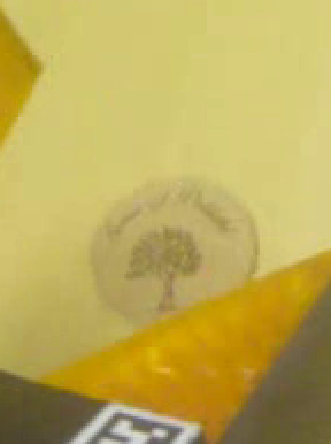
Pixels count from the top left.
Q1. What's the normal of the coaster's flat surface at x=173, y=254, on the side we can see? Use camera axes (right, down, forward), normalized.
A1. [-0.47, -0.40, -0.78]

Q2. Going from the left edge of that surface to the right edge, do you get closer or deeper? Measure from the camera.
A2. closer

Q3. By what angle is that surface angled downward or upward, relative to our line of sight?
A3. up by 24°

